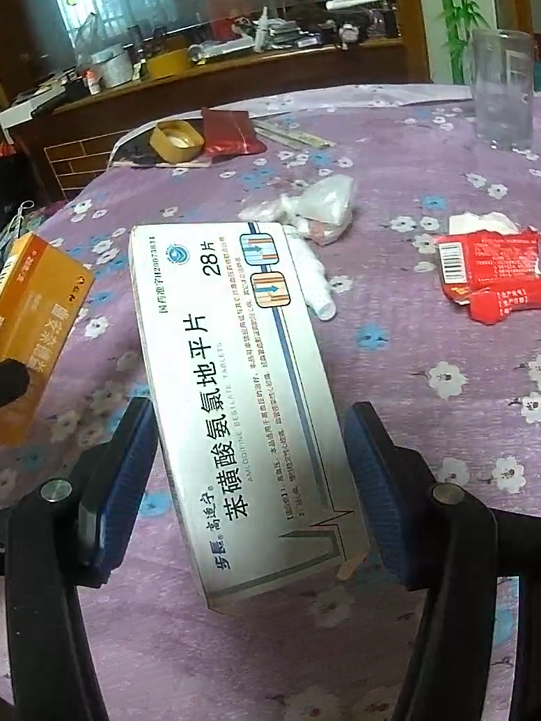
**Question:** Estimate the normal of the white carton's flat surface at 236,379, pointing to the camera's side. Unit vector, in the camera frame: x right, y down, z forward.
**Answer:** [0.34, -0.32, -0.88]

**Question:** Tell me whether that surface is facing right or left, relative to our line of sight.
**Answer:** right

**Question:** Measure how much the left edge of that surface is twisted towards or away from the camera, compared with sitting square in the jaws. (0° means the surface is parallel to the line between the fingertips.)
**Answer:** 17 degrees towards

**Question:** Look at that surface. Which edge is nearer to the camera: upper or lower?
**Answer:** lower

